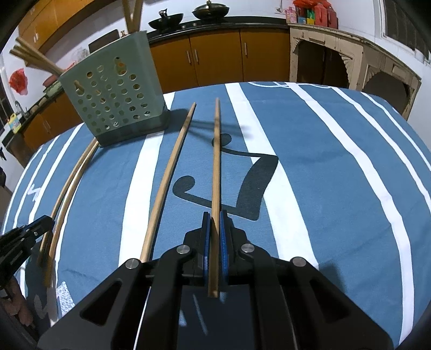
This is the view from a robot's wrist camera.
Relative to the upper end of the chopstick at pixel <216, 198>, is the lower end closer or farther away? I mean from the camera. closer
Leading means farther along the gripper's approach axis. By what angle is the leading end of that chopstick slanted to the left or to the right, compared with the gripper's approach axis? 1° right
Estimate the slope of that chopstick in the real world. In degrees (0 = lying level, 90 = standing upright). 2°
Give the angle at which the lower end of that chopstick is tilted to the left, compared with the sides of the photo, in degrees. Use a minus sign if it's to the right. 1
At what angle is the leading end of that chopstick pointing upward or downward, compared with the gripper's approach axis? 34° up
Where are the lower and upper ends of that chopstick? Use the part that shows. <214, 297> and <217, 97>
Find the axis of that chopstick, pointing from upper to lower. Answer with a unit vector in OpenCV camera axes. x=-0.02, y=0.75, z=-0.66
